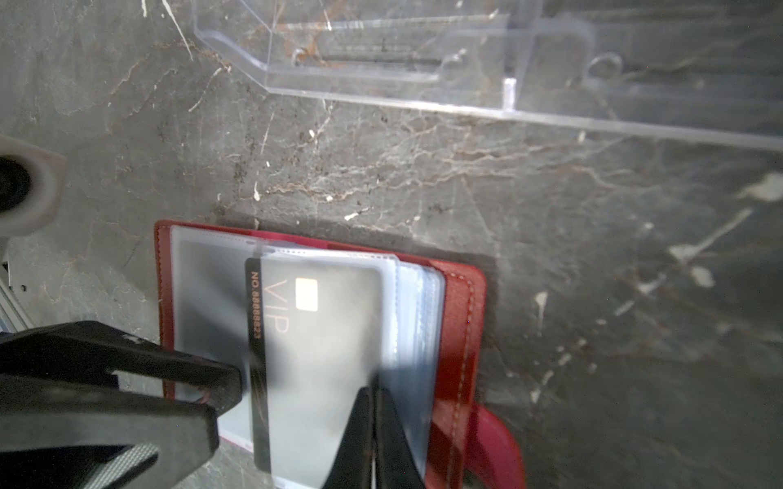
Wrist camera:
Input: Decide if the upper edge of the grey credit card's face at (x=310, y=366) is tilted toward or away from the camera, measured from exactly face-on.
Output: Toward the camera
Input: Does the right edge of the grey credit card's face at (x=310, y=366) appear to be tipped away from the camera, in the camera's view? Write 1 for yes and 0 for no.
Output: 0
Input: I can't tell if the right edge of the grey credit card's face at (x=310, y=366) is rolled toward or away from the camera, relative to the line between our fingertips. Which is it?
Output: Toward the camera
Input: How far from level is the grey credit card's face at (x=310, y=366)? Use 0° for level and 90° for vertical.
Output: 4°
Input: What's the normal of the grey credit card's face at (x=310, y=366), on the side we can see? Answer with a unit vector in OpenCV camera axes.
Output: [-0.35, 0.10, -0.93]
